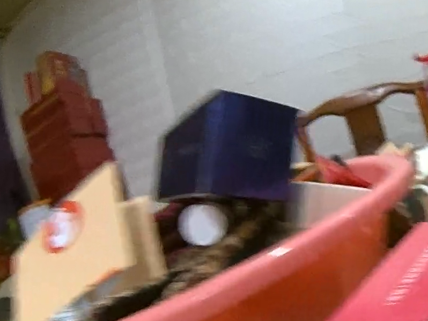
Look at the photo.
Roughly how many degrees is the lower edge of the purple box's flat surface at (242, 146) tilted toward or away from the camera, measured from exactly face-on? 11° toward
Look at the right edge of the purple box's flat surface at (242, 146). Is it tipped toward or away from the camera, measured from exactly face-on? Away
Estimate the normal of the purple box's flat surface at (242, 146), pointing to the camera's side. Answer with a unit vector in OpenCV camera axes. [0.25, -0.16, -0.96]
